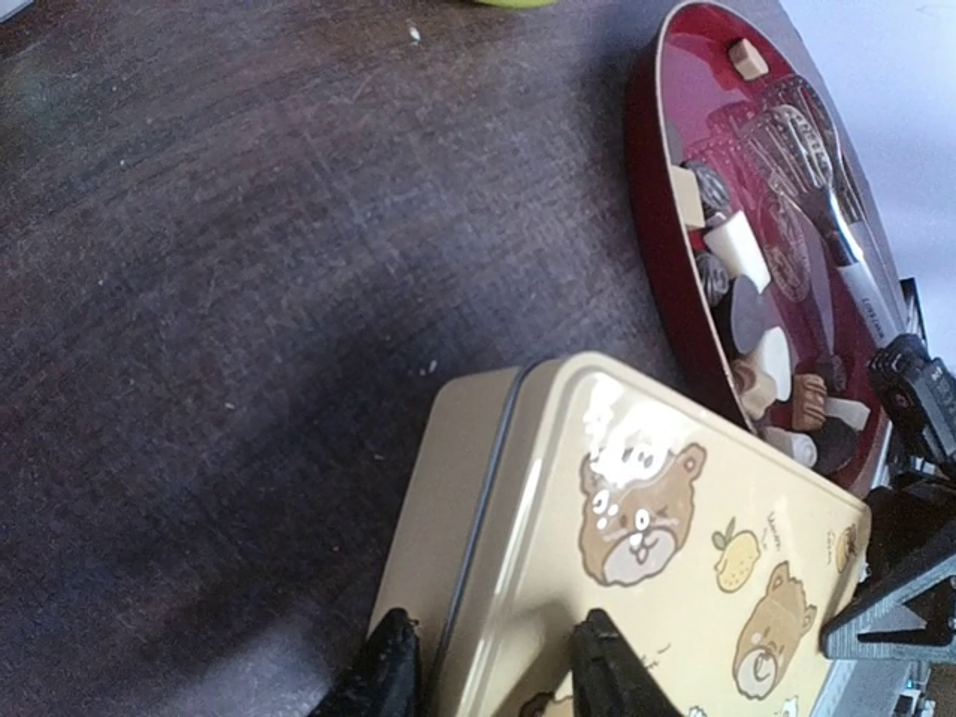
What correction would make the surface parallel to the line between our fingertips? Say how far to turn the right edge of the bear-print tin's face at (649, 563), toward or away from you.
Turn it 30° toward me.
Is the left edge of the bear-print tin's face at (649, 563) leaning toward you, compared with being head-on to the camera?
Yes.
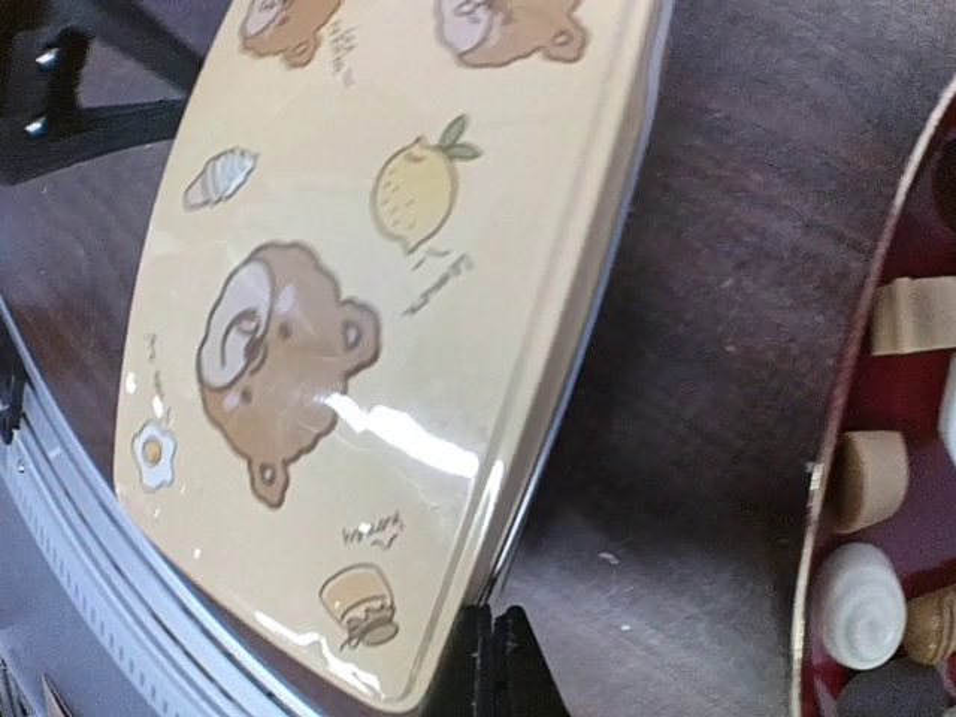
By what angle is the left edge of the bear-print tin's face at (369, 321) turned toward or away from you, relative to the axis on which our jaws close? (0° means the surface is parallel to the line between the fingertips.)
18° away.
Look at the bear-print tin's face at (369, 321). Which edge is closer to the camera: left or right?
Right.
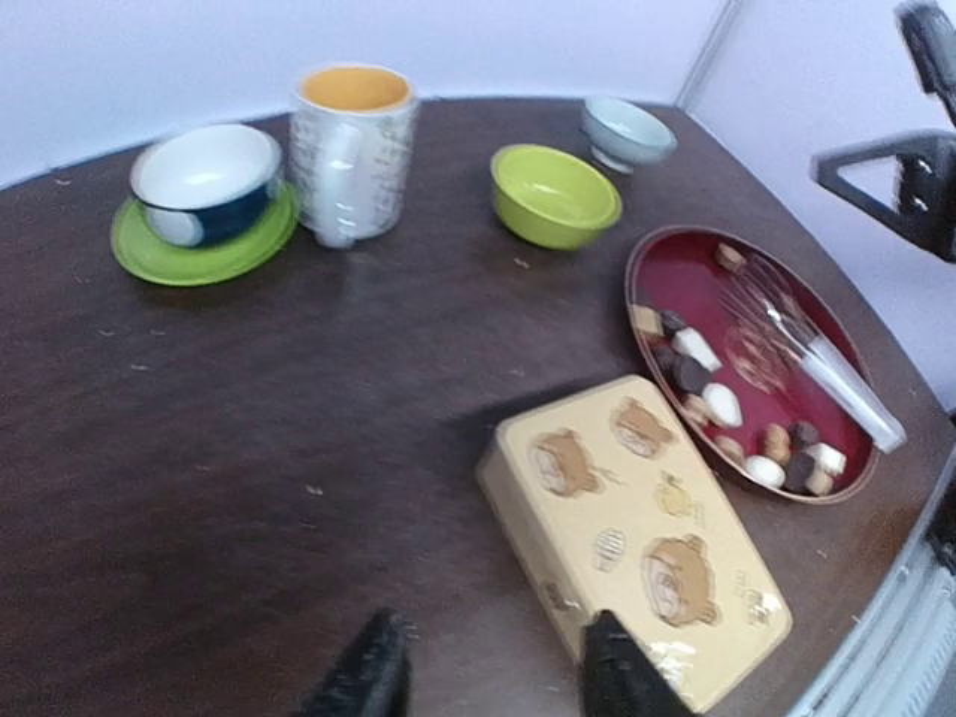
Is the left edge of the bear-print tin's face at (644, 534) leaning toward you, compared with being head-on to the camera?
Yes.
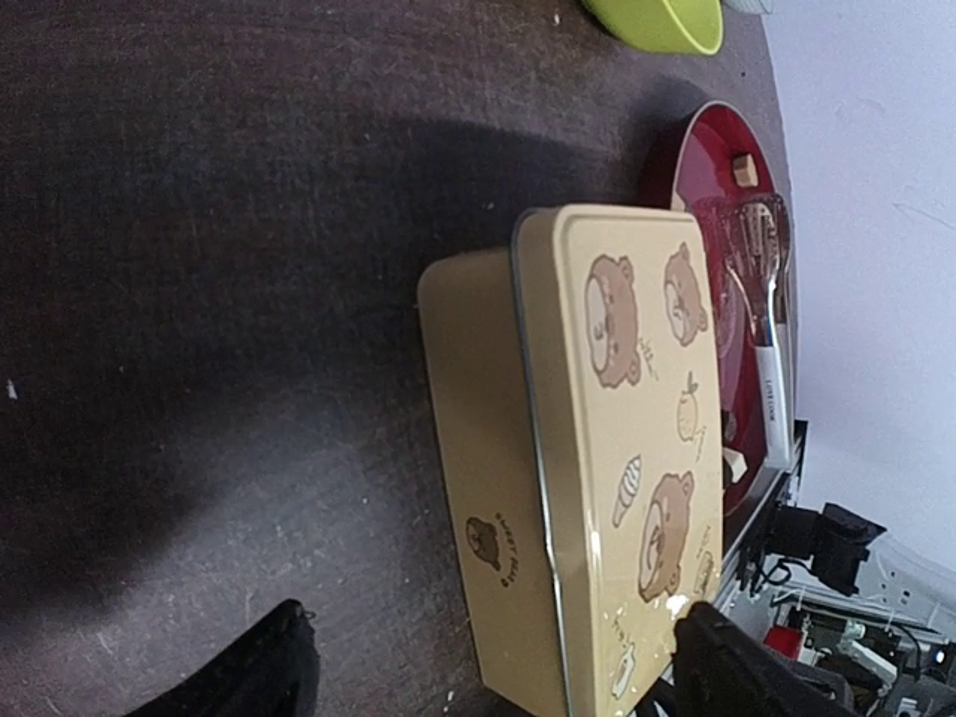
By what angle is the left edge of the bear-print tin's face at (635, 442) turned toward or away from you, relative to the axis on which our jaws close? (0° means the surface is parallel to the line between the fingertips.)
48° toward.
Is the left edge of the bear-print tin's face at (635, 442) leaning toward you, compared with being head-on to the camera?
Yes.
